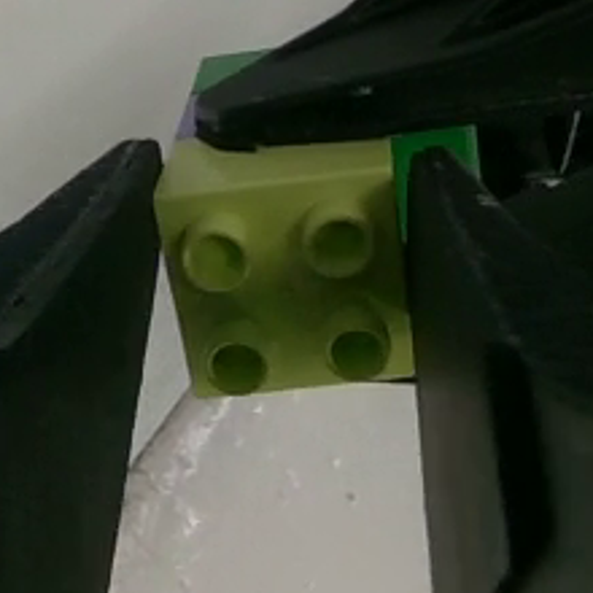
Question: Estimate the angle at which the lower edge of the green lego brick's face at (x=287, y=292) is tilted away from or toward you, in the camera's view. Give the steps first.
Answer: Normal (right, down, forward): (0.00, 0.47, -0.88)
Result: away from me by 28 degrees

